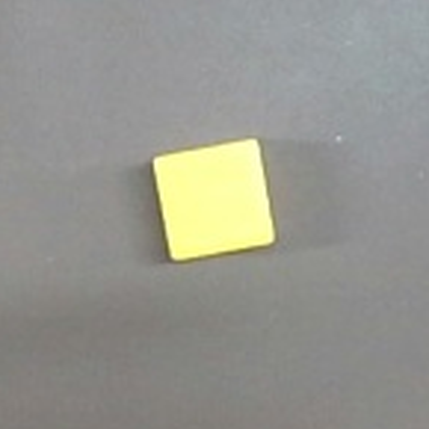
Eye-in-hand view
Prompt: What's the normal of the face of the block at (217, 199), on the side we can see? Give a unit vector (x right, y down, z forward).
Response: x=-0.11, y=0.01, z=-0.99

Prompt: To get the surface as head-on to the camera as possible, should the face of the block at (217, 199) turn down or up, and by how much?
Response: 0 degrees

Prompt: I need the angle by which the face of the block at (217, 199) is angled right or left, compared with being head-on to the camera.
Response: 6 degrees left

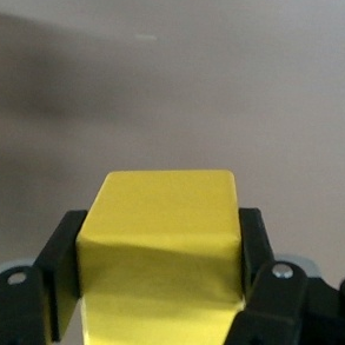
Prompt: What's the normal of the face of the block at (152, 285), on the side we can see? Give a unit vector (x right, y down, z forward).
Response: x=-0.12, y=0.47, z=-0.87

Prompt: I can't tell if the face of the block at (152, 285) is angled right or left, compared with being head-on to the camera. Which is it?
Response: Left

